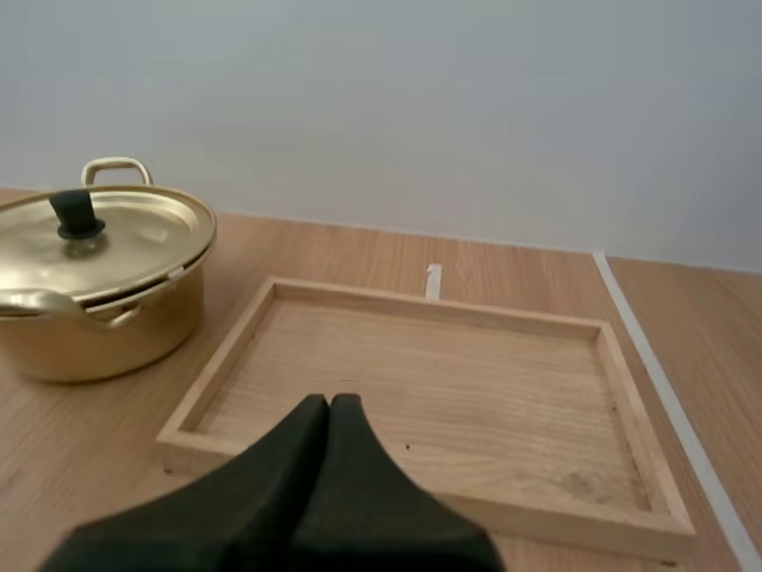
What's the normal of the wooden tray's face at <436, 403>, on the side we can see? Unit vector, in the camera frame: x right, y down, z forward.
[0.05, -0.83, -0.56]
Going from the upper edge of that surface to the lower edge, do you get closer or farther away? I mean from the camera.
Closer
